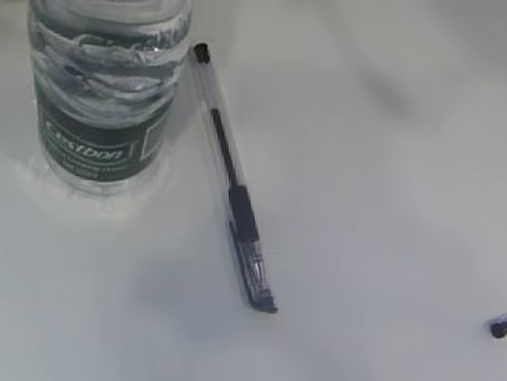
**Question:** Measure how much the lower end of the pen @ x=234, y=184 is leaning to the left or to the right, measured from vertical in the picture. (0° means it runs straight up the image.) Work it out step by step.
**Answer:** Ends: lower x=264, y=315; upper x=202, y=43
Result: to the right by 13°

